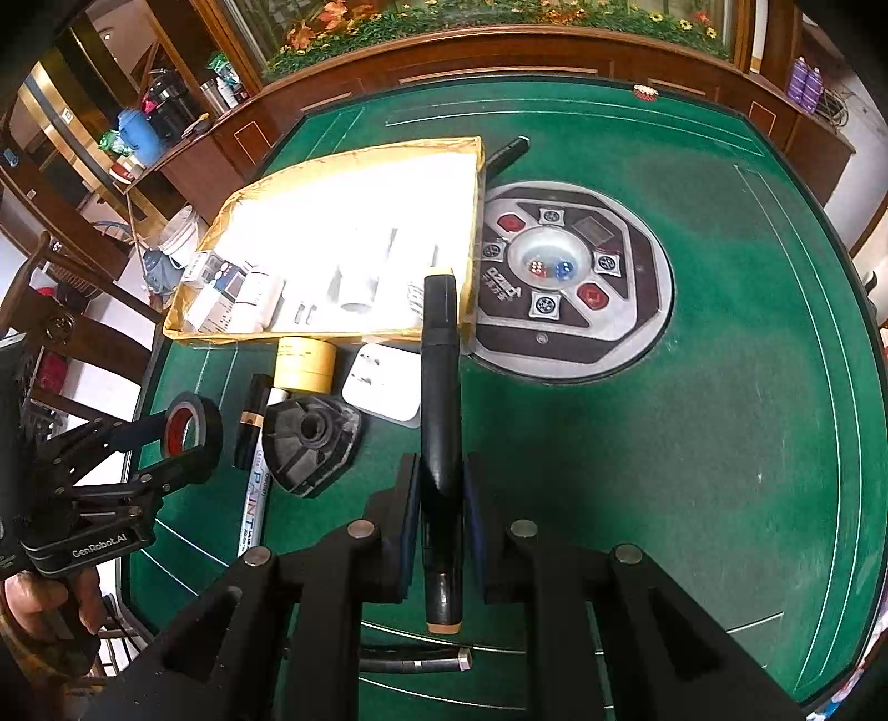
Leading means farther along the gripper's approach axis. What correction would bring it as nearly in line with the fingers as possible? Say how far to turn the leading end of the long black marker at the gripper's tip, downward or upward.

turn it 59° down

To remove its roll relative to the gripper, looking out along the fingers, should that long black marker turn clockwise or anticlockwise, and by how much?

turn it 1° clockwise

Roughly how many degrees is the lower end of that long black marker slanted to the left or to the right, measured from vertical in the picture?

1° right

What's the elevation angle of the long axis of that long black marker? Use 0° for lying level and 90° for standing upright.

6°

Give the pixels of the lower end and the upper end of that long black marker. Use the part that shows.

(x=443, y=633) and (x=440, y=272)

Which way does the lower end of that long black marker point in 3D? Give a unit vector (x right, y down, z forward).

x=0.01, y=0.95, z=-0.31

